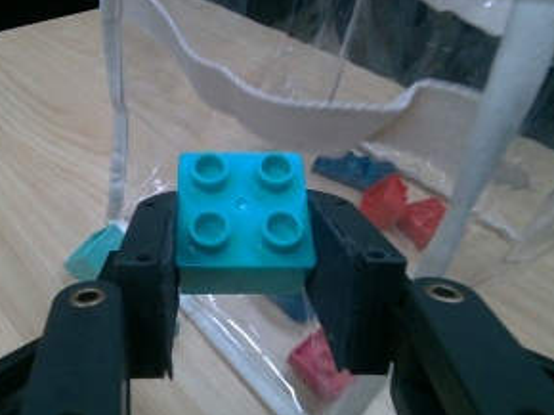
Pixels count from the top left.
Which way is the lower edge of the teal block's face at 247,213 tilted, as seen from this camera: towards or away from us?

towards

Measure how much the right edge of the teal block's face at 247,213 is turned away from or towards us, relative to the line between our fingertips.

towards by 1 degree

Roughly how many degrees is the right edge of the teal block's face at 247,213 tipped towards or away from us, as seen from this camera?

away by 5 degrees

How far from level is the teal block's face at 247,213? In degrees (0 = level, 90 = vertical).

14 degrees

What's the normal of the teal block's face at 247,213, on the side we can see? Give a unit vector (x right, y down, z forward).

x=0.13, y=-0.53, z=-0.84

